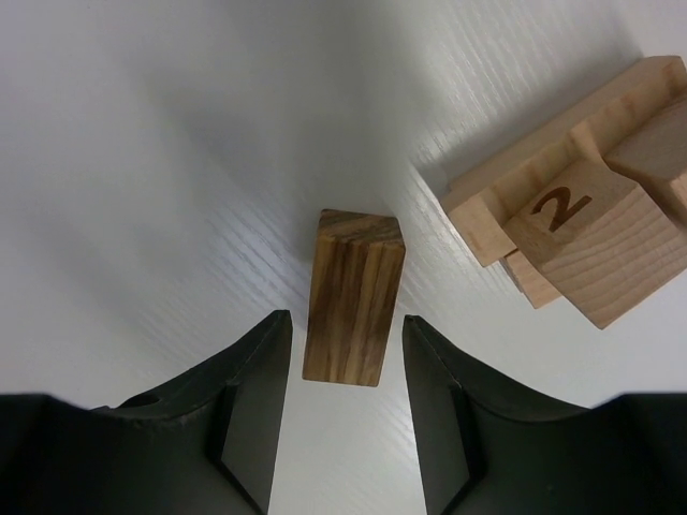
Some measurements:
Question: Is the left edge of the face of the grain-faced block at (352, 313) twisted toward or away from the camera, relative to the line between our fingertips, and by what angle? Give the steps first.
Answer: Normal (right, down, forward): [0.01, 0.42, -0.91]
Line between the fingertips: [1.00, -0.01, -0.01]
Result: Toward the camera by 1°.

